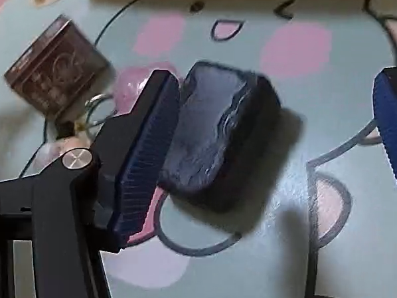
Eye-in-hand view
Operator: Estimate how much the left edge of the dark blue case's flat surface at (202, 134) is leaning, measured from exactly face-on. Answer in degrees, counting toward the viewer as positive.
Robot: -29
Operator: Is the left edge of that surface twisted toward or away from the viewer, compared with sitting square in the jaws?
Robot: away from the viewer
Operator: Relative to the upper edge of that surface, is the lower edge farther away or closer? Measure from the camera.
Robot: closer
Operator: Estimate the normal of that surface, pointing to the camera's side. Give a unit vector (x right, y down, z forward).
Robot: x=-0.46, y=-0.39, z=-0.80
